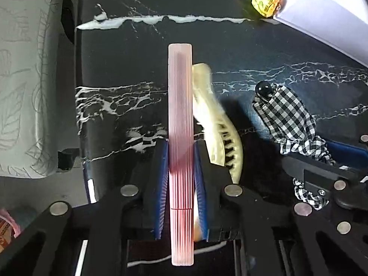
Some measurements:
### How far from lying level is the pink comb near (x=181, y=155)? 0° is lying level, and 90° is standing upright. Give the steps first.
Ends: upper (x=180, y=43); lower (x=181, y=265)
Axis, lower to upper (right, down, forward): x=-0.01, y=-1.00, z=-0.04
Up: x=0.18, y=0.00, z=-0.98
Result: 2 degrees

